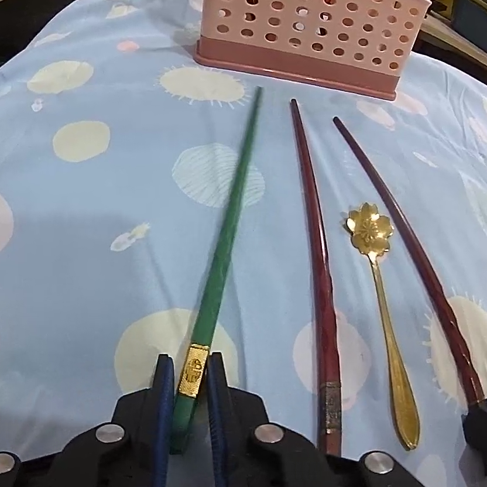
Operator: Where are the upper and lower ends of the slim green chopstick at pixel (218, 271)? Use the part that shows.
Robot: (260, 87) and (170, 453)
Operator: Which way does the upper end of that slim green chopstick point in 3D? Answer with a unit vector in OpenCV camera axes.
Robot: x=0.15, y=-0.76, z=0.63
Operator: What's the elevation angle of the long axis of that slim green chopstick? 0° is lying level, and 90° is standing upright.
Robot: 1°.
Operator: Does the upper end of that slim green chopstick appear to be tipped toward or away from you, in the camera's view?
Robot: Away from me.
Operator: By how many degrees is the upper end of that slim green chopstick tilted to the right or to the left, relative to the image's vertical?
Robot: 14° to the right.
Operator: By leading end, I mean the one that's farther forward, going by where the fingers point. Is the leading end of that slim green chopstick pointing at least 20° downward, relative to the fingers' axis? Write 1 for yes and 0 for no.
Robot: 0
